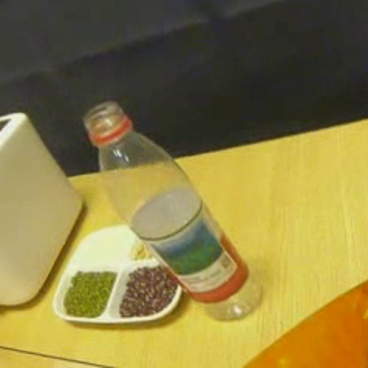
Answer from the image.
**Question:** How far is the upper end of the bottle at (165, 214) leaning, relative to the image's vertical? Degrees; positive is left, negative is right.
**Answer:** 36

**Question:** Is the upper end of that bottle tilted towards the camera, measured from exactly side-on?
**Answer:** Yes.

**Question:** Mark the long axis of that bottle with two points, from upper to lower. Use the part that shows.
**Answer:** (96, 106) and (248, 314)

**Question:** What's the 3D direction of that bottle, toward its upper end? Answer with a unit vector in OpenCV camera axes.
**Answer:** (-0.47, -0.79, -0.39)

